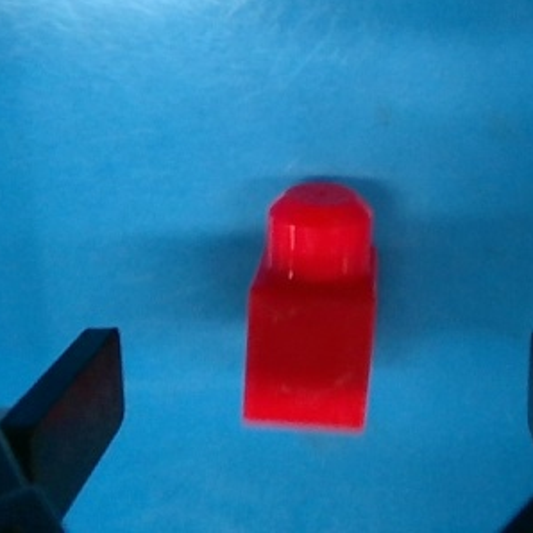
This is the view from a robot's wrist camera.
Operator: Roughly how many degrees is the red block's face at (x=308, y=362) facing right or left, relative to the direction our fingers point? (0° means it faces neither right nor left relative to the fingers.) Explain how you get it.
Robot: Normal (right, down, forward): [-0.11, 0.36, -0.93]
Fingers: [0.14, -0.30, 0.94]
Result: Right by 2°.
